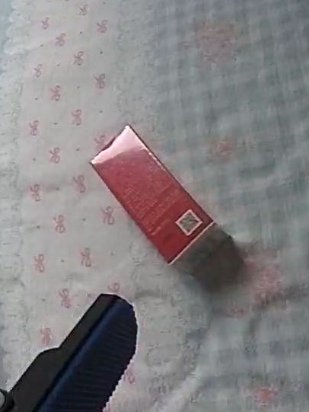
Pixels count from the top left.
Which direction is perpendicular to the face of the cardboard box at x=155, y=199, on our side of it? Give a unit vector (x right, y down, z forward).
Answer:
(-0.40, -0.26, -0.88)
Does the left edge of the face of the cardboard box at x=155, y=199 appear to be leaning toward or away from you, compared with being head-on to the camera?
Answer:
away
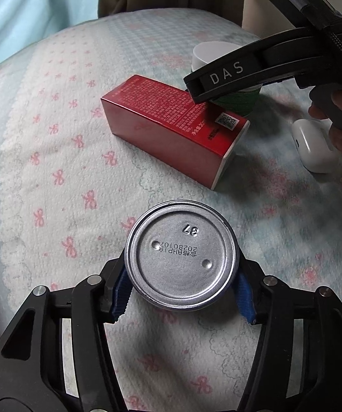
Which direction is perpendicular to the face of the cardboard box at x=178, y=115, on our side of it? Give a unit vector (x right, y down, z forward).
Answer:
(-0.01, -0.36, -0.93)
